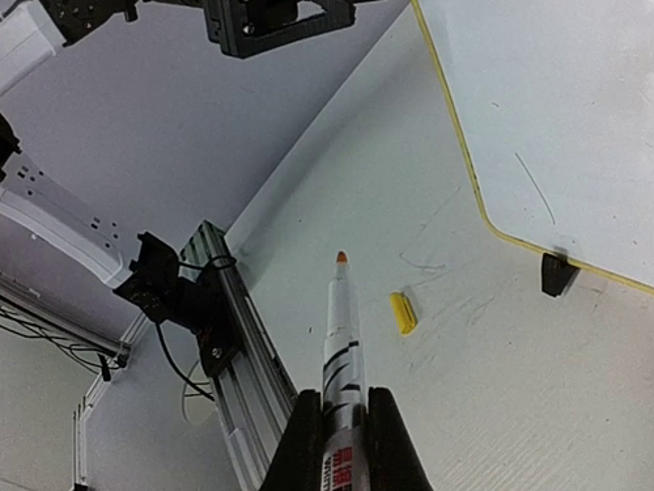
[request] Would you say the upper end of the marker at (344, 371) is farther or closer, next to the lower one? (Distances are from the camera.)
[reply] farther
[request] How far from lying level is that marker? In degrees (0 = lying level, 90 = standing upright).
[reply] 12°
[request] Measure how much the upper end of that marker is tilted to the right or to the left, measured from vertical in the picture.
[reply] to the left by 1°
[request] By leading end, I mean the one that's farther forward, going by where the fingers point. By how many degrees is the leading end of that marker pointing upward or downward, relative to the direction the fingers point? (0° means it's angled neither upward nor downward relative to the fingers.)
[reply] upward by 2°
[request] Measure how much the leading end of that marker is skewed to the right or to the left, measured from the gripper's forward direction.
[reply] to the left by 1°
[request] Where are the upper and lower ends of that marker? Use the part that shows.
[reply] (342, 252) and (346, 490)
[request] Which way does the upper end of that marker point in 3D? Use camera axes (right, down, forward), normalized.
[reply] x=0.02, y=-0.60, z=0.80
